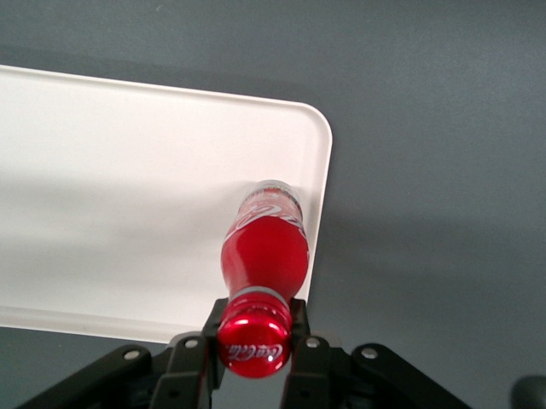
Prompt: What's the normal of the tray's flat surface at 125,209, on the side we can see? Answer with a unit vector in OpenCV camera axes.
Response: (0.00, 0.23, -0.97)

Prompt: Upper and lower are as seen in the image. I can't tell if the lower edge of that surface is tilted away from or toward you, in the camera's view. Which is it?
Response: away

